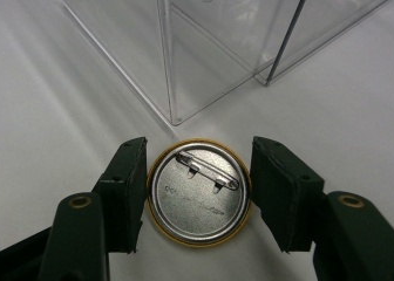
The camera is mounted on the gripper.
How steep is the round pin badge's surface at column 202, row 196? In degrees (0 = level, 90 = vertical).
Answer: 6 degrees
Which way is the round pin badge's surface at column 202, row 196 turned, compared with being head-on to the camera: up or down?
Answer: up
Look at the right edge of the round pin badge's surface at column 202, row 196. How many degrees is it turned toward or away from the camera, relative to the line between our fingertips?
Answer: 4 degrees toward
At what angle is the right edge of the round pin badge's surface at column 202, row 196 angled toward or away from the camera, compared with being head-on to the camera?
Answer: 2 degrees away
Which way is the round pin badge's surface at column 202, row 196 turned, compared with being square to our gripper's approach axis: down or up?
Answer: up
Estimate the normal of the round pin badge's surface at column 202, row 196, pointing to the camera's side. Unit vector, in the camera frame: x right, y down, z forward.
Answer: [0.01, -0.38, -0.93]
